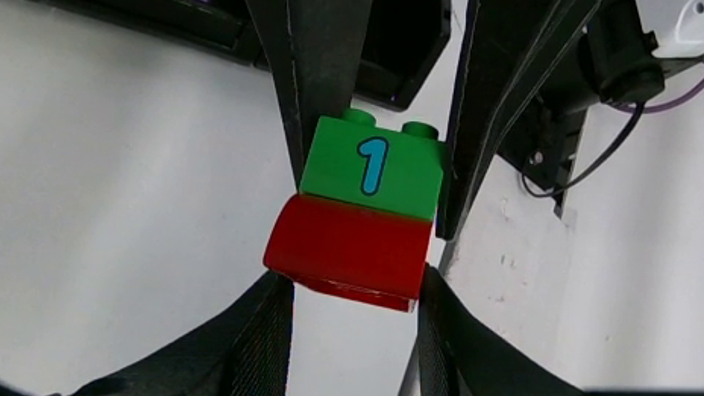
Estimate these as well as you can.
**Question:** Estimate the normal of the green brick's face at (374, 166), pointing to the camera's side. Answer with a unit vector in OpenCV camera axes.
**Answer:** (0.00, -0.28, -0.96)

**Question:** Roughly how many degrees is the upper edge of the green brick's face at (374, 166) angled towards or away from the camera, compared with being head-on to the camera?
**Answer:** away by 19°

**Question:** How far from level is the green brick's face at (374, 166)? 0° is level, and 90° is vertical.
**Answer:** 32°

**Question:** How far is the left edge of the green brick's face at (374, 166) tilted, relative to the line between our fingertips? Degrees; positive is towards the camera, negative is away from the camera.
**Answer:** 2

